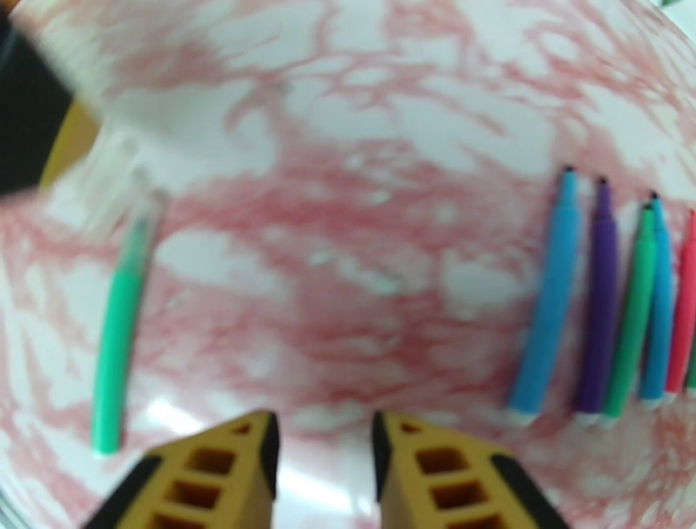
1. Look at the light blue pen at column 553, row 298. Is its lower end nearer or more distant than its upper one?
nearer
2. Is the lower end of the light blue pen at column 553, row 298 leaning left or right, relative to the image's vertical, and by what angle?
left by 11 degrees
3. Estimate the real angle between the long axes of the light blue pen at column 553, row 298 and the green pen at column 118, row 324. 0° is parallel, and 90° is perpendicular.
8 degrees
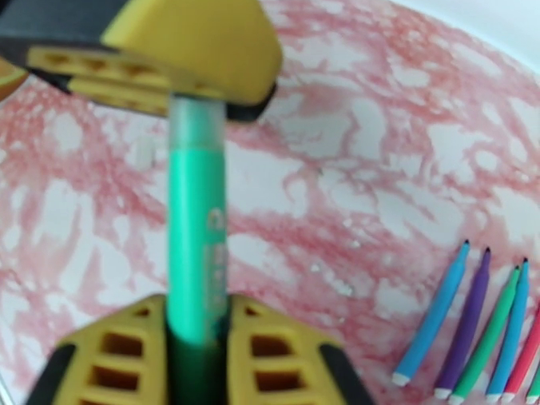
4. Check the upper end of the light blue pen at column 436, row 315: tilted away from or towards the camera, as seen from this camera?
away from the camera
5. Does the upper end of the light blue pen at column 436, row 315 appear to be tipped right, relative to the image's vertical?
yep
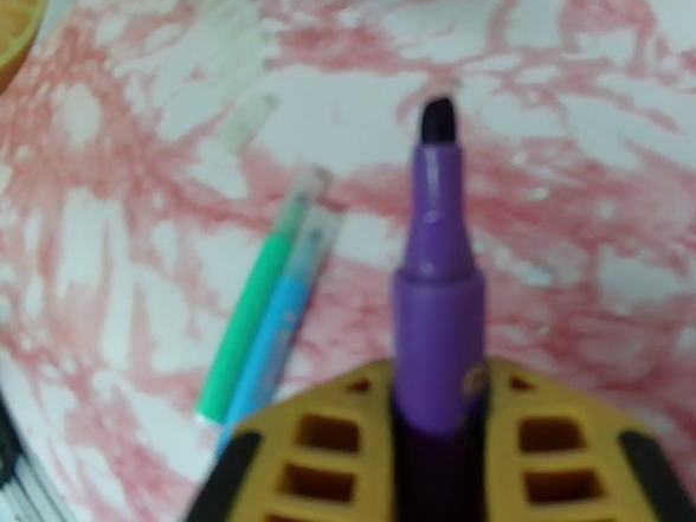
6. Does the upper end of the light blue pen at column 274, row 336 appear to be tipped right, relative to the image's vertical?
yep
